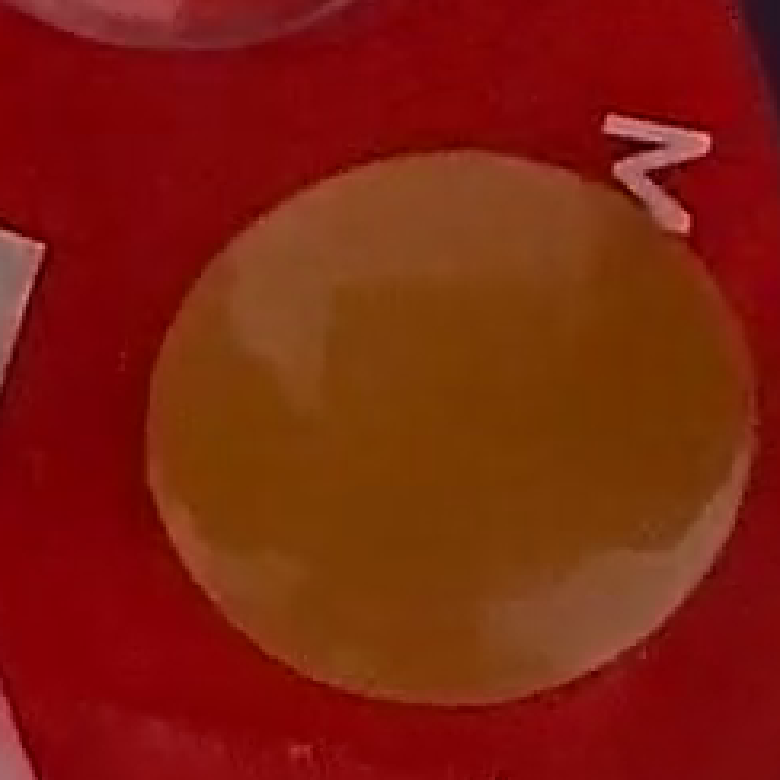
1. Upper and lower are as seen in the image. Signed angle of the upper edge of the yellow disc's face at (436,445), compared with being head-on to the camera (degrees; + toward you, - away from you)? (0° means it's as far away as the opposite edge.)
12
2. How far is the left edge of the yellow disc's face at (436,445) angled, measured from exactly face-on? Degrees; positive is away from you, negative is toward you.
0
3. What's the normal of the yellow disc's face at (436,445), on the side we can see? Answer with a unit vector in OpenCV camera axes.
x=-0.02, y=0.19, z=-0.98
